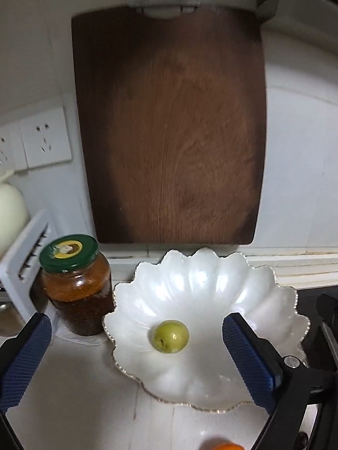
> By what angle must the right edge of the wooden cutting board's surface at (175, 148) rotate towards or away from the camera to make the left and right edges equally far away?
turn it 2° towards the camera
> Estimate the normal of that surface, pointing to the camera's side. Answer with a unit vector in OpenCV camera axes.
[0.00, 0.45, -0.89]
